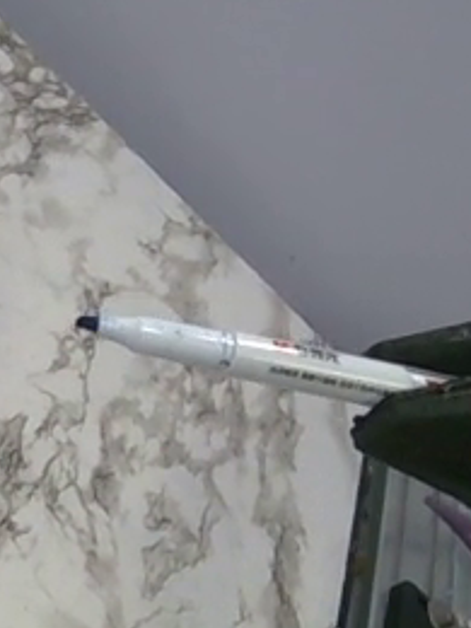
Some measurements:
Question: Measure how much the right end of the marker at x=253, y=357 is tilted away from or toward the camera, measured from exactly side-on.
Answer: away from the camera by 19°

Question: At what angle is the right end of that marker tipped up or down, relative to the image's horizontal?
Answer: down by 11°

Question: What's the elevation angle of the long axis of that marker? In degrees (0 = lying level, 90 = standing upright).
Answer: 25°

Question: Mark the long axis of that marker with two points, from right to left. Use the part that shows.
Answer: x=443, y=395 and x=77, y=322

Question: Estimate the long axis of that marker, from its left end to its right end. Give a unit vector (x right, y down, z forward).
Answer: x=0.93, y=0.21, z=0.29

